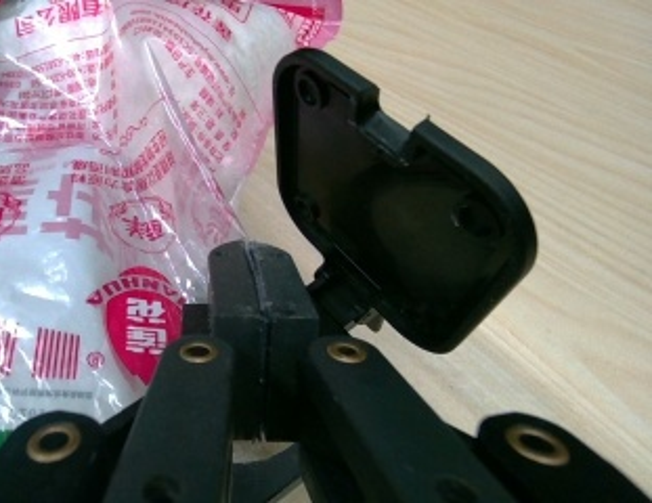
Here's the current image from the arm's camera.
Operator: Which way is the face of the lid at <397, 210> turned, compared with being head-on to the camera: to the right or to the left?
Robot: To the left
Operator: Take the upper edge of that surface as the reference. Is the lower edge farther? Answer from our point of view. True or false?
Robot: True
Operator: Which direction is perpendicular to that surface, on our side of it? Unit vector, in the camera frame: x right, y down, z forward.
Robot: x=-0.77, y=0.55, z=-0.34
